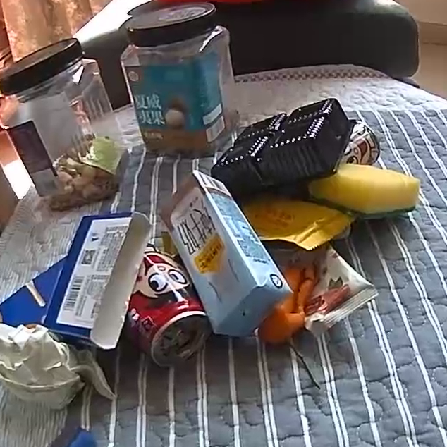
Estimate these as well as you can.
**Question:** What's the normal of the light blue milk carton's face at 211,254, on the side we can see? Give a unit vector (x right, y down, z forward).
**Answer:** [-0.68, -0.29, -0.67]

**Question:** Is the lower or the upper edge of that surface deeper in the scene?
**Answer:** The upper edge.

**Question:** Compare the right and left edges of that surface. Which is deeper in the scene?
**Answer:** The left edge.

